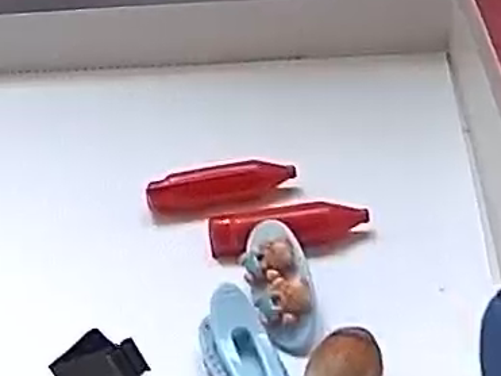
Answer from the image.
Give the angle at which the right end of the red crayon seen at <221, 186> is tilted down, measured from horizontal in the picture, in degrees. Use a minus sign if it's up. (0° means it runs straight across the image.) -11
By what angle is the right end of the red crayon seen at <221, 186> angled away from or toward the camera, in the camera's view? 6 deg away
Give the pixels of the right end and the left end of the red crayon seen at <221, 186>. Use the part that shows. <296, 171> and <146, 200>
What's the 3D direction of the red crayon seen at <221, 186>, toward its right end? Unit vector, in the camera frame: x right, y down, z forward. [0.97, -0.19, 0.12]
